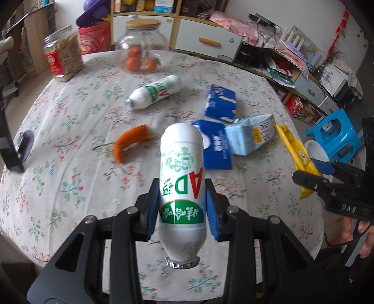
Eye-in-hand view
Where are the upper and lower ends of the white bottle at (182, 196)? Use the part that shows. (182, 123) and (183, 268)
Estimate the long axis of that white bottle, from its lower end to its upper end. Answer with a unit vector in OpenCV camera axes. x=-0.02, y=-0.93, z=0.36
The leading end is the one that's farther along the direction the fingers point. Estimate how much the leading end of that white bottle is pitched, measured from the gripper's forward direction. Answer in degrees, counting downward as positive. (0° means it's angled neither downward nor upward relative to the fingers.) -51
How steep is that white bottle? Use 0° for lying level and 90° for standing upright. 7 degrees
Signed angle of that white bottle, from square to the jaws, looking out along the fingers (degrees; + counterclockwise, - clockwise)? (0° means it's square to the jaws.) 0
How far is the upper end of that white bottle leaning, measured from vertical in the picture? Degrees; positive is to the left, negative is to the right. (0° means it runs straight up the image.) 0
